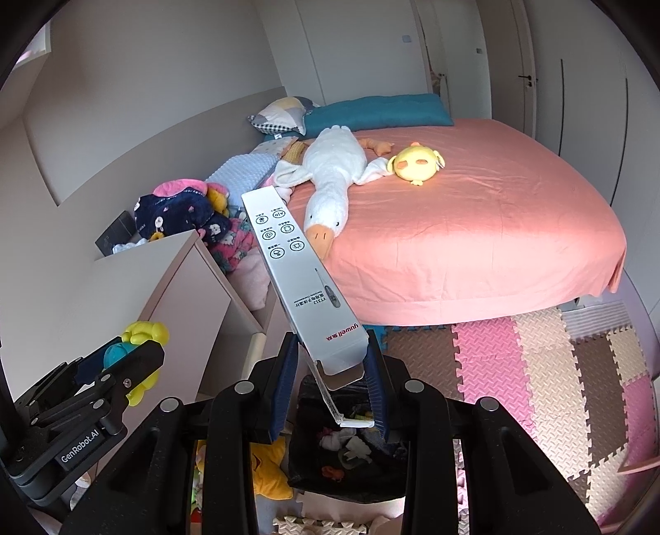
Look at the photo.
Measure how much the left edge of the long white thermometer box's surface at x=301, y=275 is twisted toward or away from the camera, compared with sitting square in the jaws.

1° away

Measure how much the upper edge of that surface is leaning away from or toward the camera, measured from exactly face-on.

38° away

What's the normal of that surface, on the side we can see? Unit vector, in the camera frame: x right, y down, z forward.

[-0.01, -0.64, -0.76]

